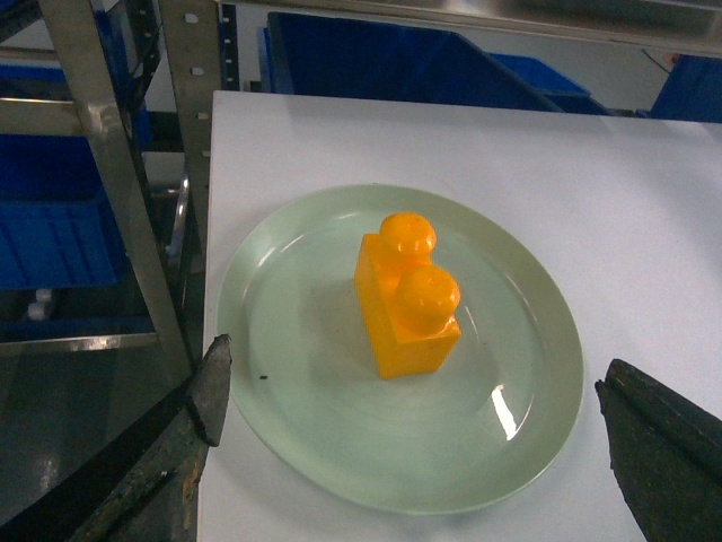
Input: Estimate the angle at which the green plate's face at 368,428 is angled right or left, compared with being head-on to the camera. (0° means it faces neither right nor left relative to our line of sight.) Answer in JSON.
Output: {"direction": "right", "degrees": 11}
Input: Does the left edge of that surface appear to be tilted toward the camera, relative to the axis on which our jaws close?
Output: yes
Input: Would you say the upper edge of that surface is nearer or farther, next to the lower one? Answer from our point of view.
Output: farther
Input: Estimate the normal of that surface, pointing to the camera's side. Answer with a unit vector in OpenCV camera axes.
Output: [0.16, -0.62, -0.77]
